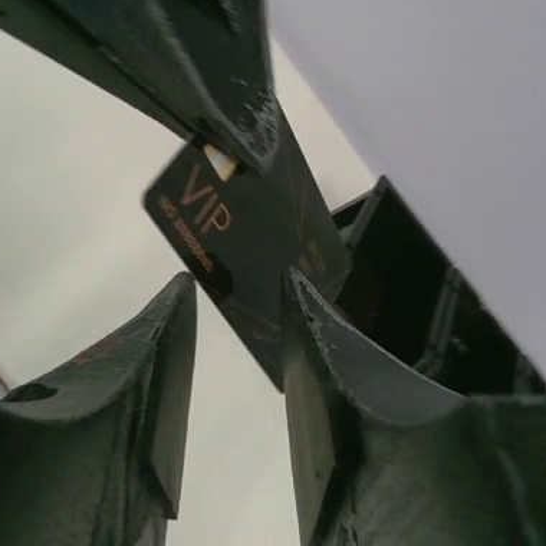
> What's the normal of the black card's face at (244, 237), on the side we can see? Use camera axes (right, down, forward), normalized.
[0.78, 0.16, -0.60]
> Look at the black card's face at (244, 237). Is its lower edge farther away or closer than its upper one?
farther away
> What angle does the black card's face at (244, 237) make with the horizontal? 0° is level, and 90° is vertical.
31 degrees
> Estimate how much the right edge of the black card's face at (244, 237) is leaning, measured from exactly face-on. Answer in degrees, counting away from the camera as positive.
49
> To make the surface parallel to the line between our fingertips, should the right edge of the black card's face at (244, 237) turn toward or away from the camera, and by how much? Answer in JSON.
{"turn": "toward", "degrees": 49}
